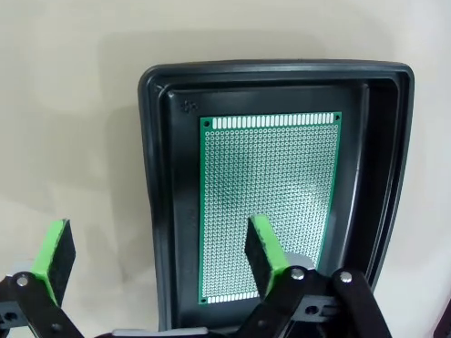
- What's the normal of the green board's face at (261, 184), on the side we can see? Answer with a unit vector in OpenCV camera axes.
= (0.23, 0.36, -0.90)
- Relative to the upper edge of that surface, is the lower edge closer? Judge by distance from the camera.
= no
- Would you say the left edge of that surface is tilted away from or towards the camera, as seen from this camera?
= towards the camera
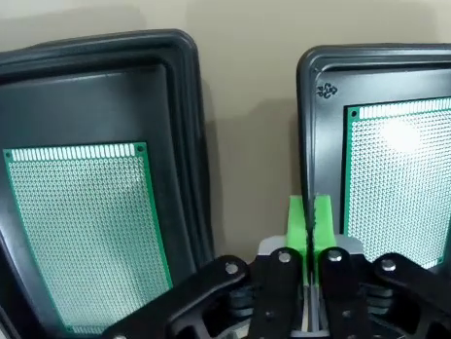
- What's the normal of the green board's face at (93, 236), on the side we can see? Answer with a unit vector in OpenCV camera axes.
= (0.13, 0.35, -0.93)
